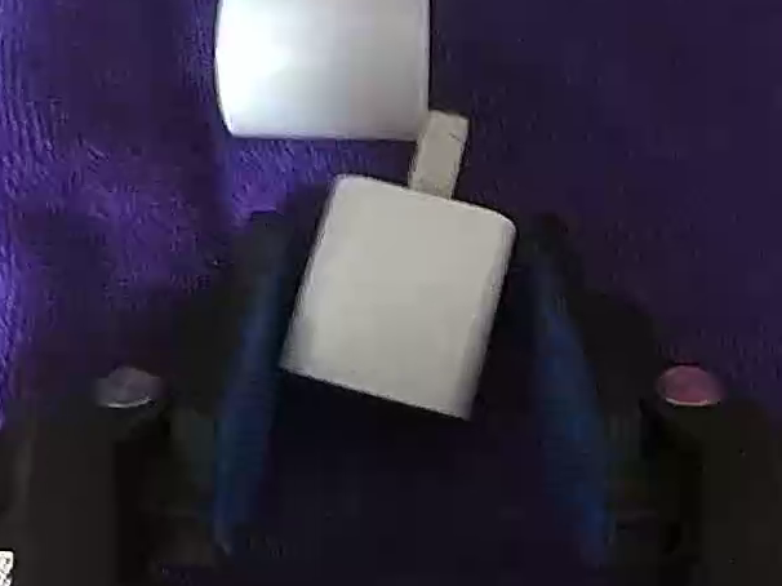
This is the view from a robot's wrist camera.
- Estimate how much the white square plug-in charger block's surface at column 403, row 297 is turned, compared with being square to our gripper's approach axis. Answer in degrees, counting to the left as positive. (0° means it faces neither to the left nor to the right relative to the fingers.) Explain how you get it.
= Normal (right, down, forward): (0.04, -0.17, -0.99)
Fingers: (0.00, -0.56, 0.83)
Result: -3
